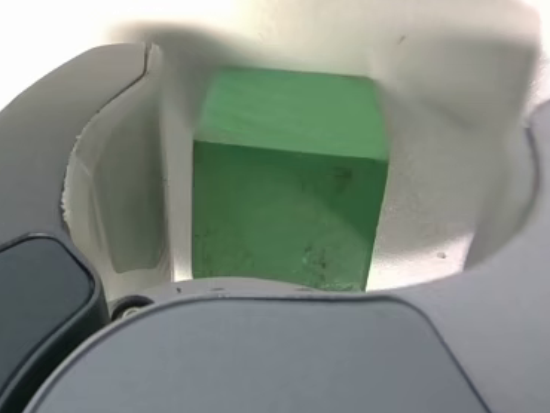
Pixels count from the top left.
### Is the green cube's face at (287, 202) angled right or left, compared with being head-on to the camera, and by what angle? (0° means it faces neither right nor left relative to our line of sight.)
1 degree right

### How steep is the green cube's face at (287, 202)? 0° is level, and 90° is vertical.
6 degrees

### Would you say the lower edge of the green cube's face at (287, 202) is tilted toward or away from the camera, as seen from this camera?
Away

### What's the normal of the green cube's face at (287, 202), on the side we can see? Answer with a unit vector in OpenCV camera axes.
[-0.01, 0.52, -0.85]

